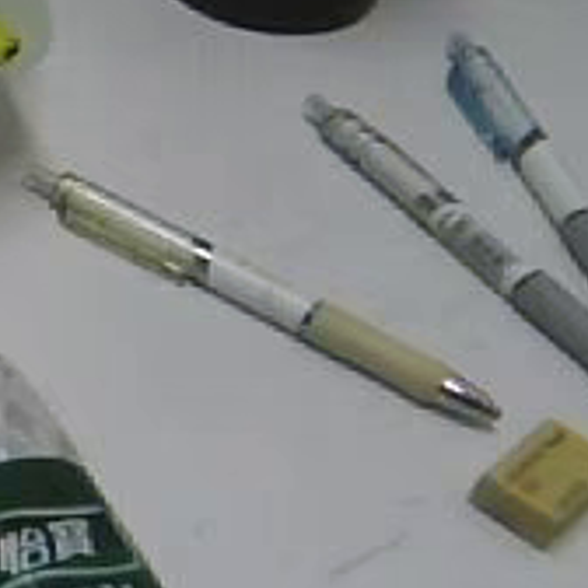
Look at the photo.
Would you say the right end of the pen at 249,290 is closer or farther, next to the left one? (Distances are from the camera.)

Closer.

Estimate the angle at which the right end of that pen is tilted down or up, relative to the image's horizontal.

27° down.

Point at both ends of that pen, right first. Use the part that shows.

497,416 and 25,176

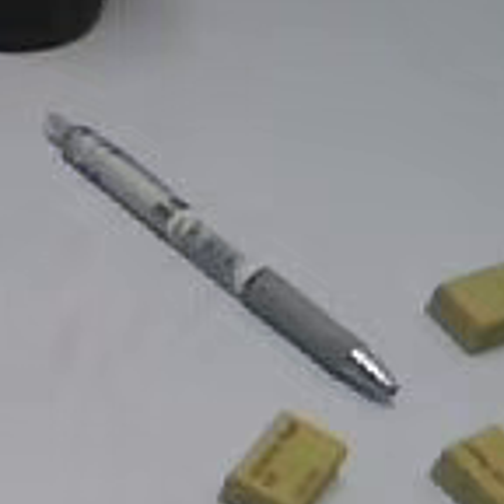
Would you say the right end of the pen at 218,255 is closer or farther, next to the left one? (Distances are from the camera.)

Closer.

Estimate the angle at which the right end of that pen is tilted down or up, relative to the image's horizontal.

38° down.

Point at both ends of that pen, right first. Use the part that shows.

395,395 and 46,119

